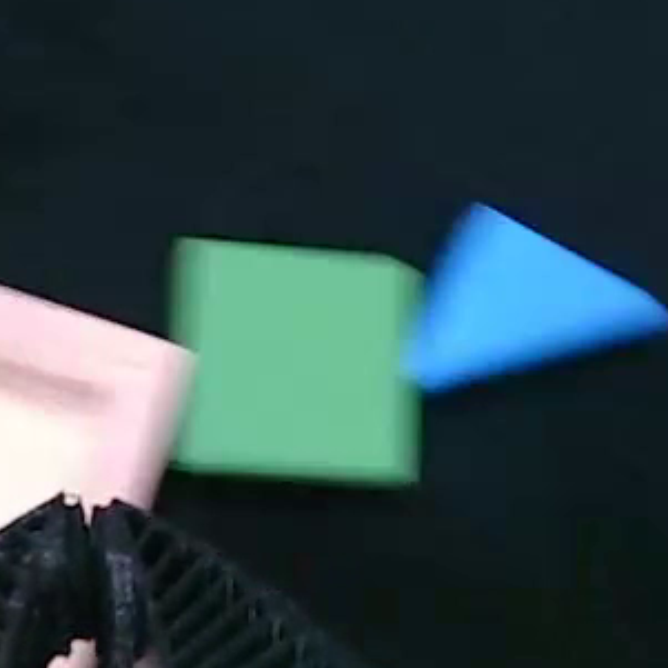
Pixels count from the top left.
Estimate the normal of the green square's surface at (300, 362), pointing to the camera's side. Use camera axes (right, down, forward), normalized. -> [0.29, -0.27, -0.92]
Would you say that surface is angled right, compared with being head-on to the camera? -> Yes.
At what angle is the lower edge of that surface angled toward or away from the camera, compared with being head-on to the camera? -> Toward by 14 degrees.
